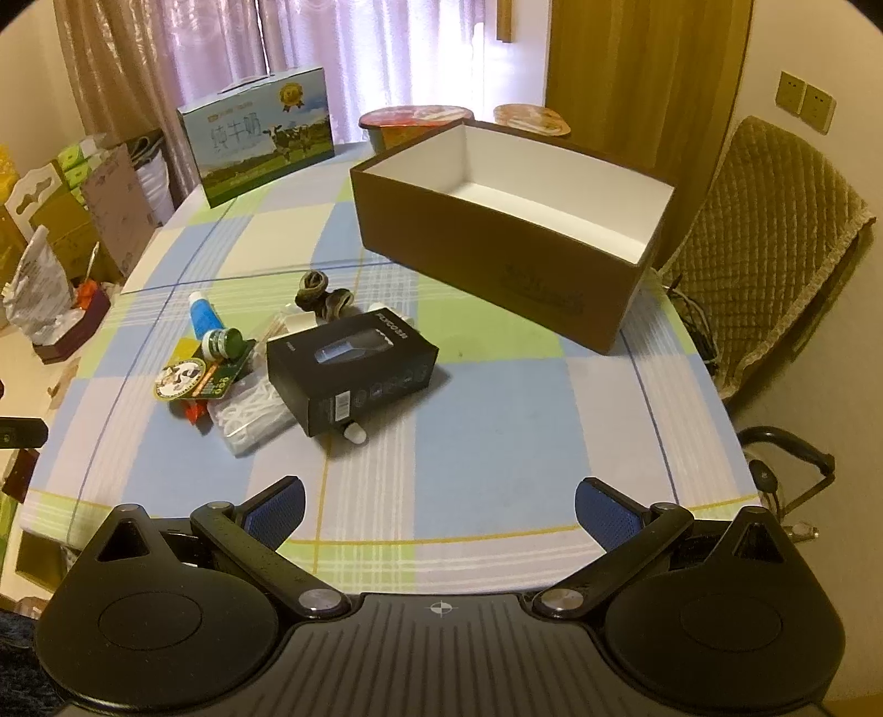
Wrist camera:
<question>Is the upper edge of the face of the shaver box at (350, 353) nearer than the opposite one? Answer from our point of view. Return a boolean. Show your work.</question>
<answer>Normal (right, down, forward): x=0.20, y=-0.72, z=-0.67
Result: false</answer>
